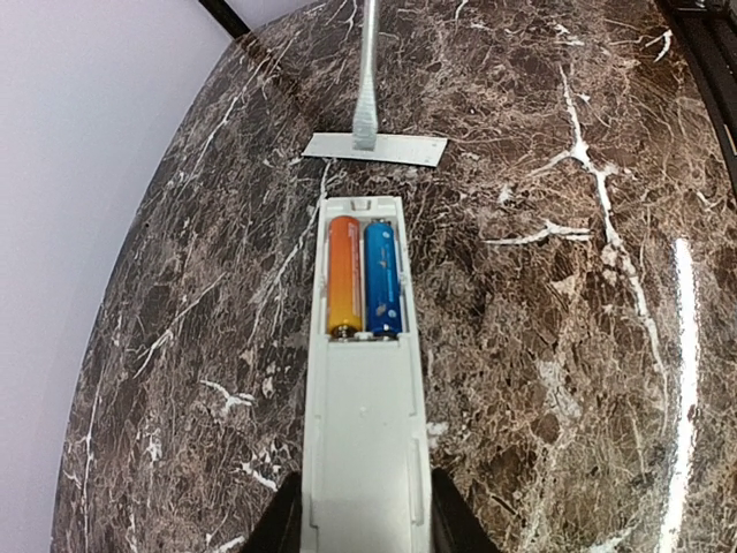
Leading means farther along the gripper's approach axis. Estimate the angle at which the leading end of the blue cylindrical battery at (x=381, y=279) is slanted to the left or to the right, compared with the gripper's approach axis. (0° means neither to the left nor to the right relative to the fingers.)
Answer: 1 degree to the right
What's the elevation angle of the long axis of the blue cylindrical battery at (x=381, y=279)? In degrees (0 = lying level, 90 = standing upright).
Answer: 12 degrees
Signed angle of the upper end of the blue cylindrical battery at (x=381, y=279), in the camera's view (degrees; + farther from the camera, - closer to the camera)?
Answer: 40
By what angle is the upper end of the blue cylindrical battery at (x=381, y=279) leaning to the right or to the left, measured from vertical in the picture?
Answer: 2 degrees to the left
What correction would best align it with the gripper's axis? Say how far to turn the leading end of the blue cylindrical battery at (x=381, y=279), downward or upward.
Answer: Turn it 27 degrees downward
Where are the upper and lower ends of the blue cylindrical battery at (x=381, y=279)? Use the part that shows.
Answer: (x=380, y=221) and (x=383, y=336)
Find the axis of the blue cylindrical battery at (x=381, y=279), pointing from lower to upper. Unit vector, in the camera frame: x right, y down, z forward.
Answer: x=0.00, y=-0.77, z=0.64
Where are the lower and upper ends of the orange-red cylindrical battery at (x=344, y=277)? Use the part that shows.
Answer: (x=346, y=337) and (x=343, y=217)
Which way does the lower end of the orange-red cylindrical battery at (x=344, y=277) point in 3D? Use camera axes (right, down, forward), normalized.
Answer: x=0.06, y=0.77, z=-0.64
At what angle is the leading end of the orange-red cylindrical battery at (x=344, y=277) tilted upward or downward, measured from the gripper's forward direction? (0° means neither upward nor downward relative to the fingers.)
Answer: 27 degrees upward
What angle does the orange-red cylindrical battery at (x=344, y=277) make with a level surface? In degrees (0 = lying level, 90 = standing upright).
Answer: 11 degrees
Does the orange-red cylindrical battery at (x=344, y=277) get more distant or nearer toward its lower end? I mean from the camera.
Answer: Nearer
